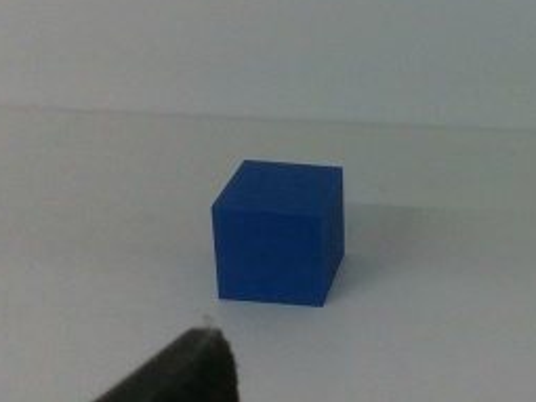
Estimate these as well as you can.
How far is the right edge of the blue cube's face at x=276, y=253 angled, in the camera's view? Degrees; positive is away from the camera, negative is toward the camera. -14
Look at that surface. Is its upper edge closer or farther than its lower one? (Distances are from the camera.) closer
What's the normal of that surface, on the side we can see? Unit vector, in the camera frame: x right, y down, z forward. x=-0.21, y=0.48, z=-0.85
